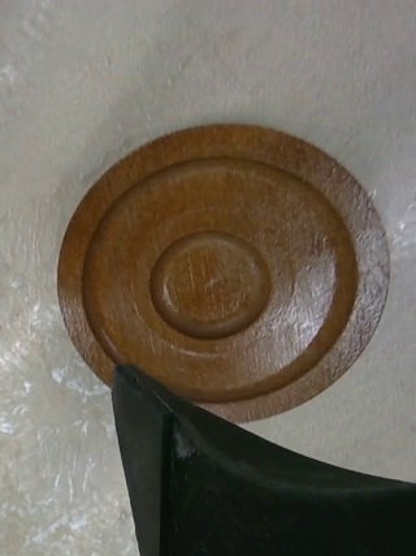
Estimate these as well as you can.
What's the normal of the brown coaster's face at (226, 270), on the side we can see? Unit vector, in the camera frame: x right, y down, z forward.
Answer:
x=0.05, y=0.23, z=-0.97
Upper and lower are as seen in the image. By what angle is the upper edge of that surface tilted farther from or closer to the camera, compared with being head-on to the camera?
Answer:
12° closer to the camera.
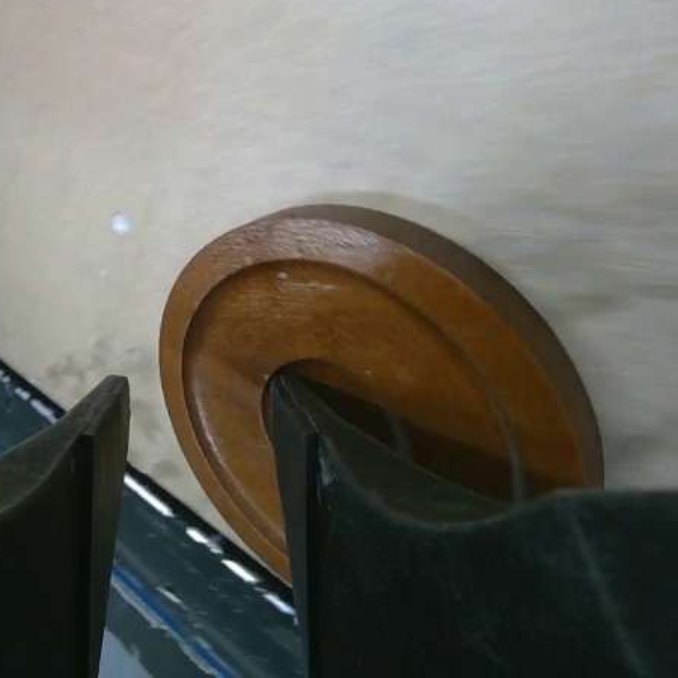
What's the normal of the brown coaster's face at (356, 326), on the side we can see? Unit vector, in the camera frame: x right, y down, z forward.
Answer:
x=-0.52, y=0.34, z=-0.78
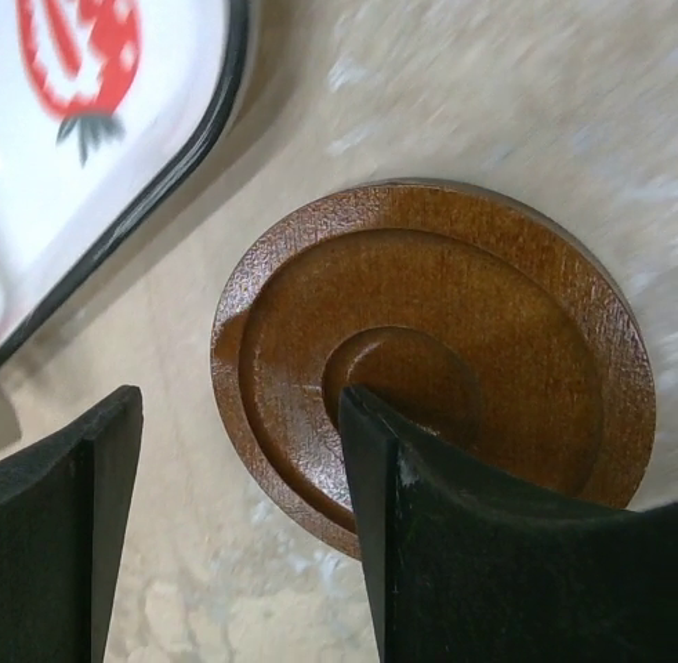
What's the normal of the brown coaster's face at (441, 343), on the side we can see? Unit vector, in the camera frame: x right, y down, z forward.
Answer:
x=-0.36, y=0.32, z=-0.87
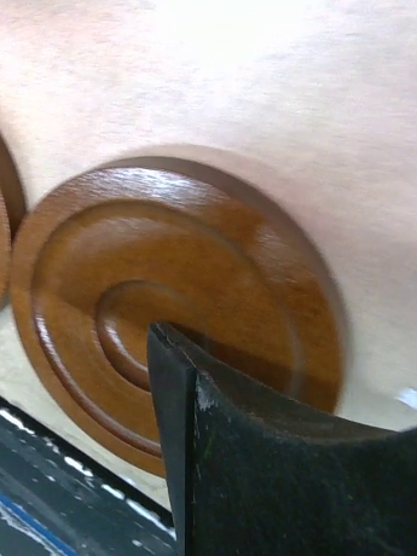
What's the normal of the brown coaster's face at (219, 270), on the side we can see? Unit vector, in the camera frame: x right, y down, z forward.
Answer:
x=-0.33, y=0.40, z=-0.86
